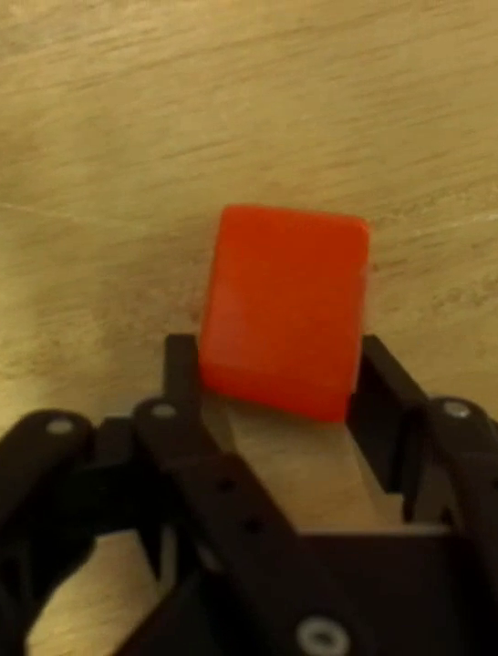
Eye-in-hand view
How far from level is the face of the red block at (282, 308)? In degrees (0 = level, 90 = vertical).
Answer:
16°
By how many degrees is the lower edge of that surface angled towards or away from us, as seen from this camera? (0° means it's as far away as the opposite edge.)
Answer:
2° towards
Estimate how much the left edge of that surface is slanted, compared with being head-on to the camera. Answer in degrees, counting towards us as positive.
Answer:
-1
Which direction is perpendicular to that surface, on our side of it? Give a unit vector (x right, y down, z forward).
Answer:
(-0.07, -0.01, -1.00)
